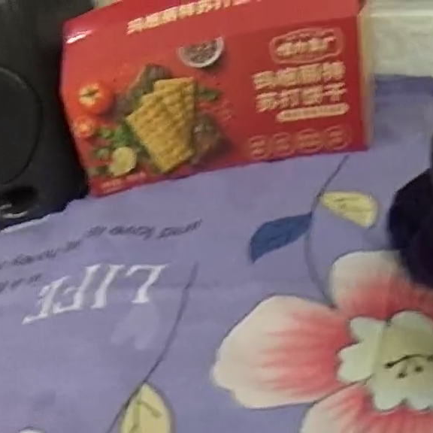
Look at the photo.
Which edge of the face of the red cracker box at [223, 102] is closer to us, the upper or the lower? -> upper
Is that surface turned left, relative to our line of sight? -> yes
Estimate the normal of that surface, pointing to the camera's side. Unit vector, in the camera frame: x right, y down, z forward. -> x=-0.24, y=0.46, z=-0.85
